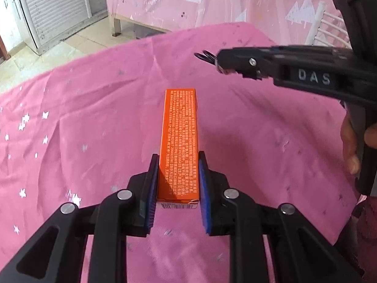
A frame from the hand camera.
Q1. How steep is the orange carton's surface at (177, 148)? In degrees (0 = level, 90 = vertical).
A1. 6 deg

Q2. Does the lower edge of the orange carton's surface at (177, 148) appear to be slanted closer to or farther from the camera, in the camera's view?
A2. Closer to the camera

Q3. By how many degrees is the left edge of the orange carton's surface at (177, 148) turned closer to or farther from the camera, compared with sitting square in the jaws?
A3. Farther from the camera by 3 deg

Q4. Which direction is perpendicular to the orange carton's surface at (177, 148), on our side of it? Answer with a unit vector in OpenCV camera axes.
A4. [0.01, -0.56, -0.83]

